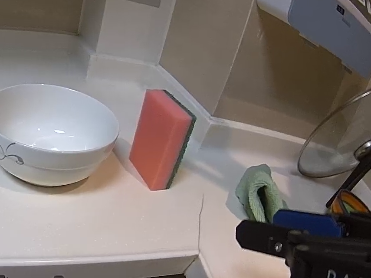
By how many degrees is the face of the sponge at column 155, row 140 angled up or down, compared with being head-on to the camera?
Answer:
down by 6°
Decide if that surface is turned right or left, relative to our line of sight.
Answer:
left
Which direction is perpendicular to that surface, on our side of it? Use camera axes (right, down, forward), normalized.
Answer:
[-0.75, 0.05, -0.66]
